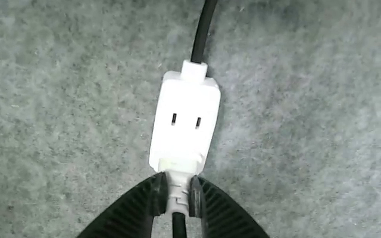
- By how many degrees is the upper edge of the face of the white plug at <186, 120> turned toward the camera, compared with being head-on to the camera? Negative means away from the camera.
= 19
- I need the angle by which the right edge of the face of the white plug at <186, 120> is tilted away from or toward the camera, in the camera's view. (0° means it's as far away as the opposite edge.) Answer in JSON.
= {"direction": "toward", "degrees": 2}
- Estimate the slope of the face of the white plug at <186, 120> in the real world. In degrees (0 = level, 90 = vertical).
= 3°.
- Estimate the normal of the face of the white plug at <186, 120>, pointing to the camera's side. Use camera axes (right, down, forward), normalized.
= [-0.02, 0.32, -0.95]
